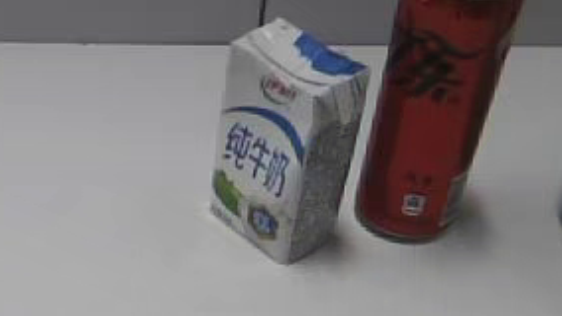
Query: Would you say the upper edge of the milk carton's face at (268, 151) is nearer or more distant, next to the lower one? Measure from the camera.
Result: nearer
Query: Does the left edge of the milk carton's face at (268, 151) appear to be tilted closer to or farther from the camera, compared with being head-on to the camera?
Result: farther from the camera
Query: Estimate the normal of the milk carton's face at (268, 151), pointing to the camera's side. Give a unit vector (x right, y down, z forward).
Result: (-0.70, 0.33, -0.63)
